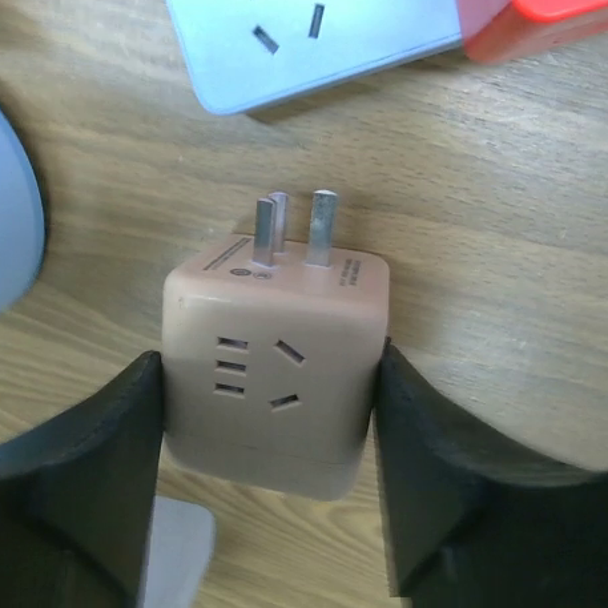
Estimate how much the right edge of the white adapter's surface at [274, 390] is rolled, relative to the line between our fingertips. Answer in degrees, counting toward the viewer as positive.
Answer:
9
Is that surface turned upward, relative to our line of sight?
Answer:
No.
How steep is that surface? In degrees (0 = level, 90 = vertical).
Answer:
1°.
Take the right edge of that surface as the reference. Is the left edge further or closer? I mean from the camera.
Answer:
Further.
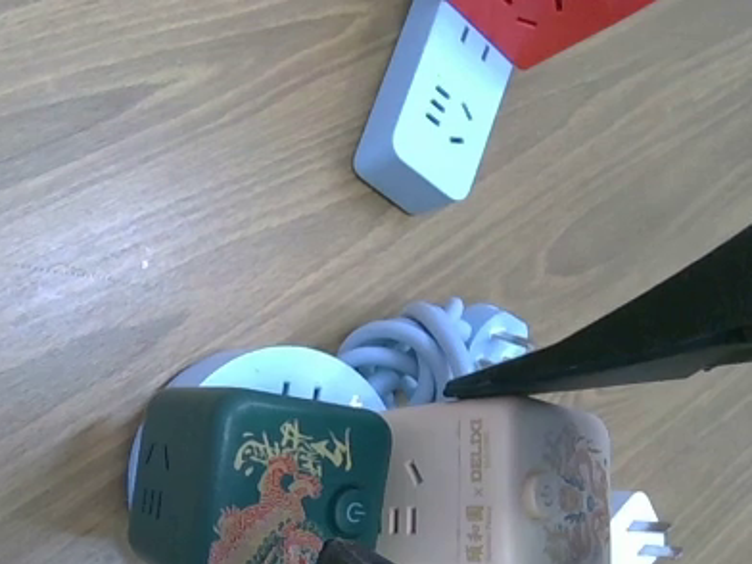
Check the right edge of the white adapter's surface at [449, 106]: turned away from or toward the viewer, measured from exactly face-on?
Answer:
Away.
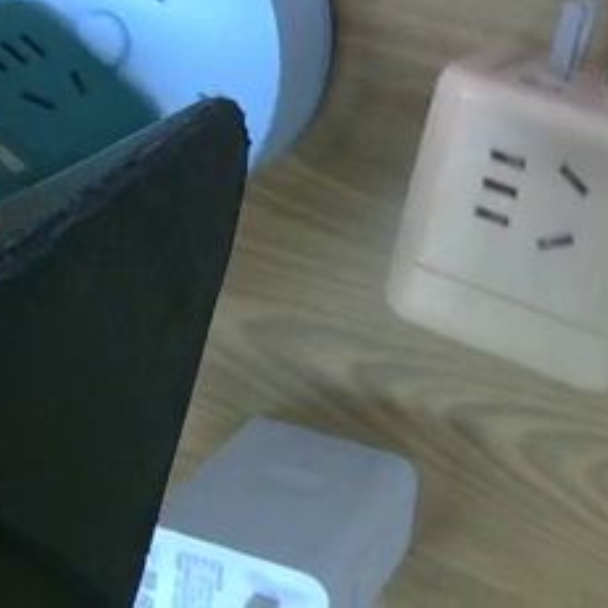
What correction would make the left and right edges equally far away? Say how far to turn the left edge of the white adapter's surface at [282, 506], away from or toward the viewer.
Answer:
Turn it 7° away from the viewer.
